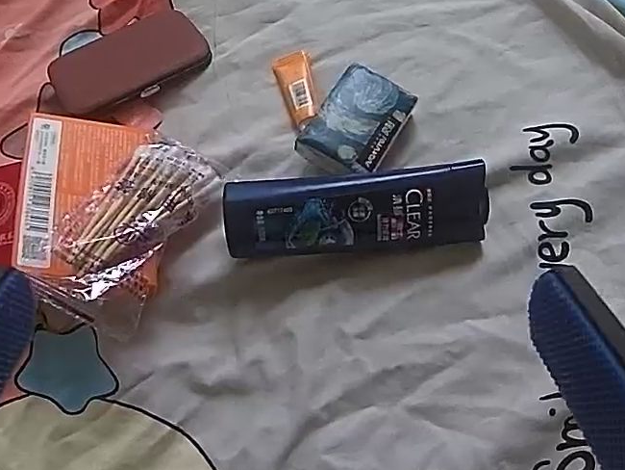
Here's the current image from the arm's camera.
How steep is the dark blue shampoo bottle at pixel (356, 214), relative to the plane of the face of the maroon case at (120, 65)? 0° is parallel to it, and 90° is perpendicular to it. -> 8°.
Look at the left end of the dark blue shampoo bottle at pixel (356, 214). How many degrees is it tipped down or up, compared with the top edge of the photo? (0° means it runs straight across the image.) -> 4° down.
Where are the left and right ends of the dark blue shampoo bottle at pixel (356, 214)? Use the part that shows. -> (223, 221) and (488, 202)
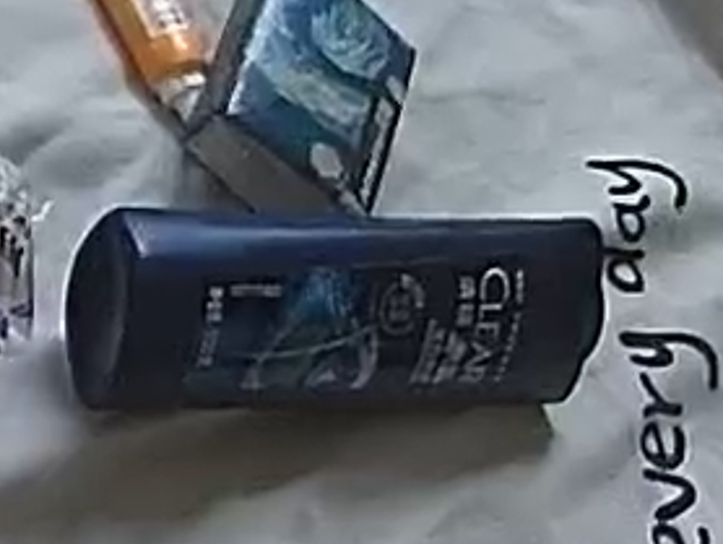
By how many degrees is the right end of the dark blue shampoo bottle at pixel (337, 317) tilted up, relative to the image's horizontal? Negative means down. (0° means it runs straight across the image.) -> -1
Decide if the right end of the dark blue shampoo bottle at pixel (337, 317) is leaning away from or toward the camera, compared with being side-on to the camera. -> Away from the camera.
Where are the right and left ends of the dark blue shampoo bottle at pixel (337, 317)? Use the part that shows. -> (610, 322) and (61, 310)
